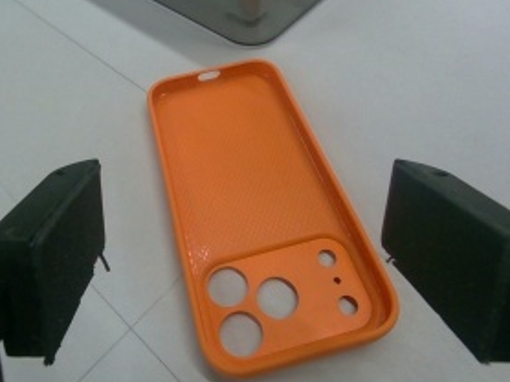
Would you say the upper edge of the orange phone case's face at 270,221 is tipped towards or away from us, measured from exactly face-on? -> away from us
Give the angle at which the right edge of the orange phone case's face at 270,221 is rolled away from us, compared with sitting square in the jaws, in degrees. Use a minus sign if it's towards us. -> -5
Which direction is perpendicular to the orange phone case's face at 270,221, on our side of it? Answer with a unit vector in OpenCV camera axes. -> [0.02, -0.50, -0.87]
